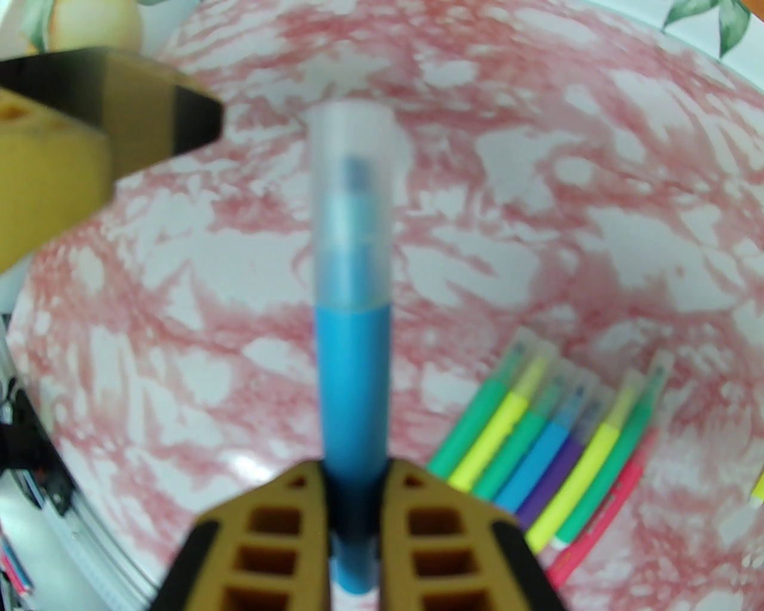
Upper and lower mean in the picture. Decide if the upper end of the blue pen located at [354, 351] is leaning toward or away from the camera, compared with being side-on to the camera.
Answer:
toward the camera
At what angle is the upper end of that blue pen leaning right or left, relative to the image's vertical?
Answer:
0 deg
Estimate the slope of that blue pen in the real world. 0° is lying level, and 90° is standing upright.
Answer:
29 deg
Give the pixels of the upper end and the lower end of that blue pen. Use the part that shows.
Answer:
[353, 100] and [355, 594]
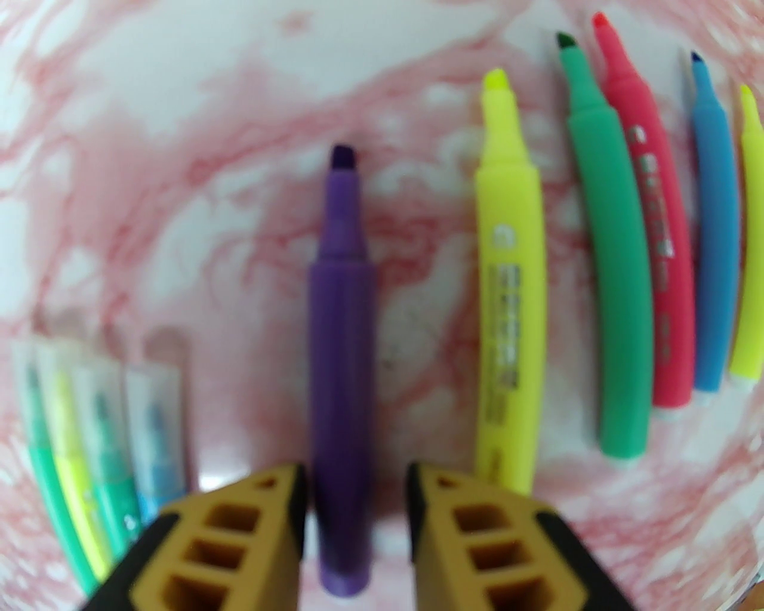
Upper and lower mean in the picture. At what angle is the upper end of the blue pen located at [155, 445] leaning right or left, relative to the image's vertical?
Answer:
4 deg left
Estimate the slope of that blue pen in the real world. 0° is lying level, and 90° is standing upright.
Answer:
10 deg
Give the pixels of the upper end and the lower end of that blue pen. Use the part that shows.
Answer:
[153, 363] and [163, 525]
